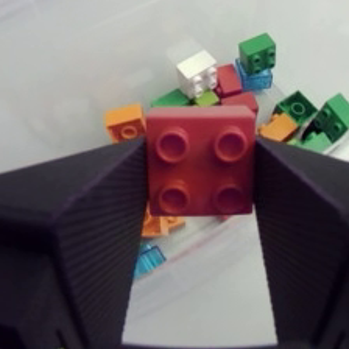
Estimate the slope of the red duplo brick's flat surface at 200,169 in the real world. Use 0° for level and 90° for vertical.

40 degrees.

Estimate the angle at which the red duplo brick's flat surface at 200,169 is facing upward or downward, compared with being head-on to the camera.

Down by 20 degrees.

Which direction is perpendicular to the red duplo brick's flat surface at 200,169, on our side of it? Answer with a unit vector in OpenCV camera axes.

[-0.09, 0.36, -0.93]

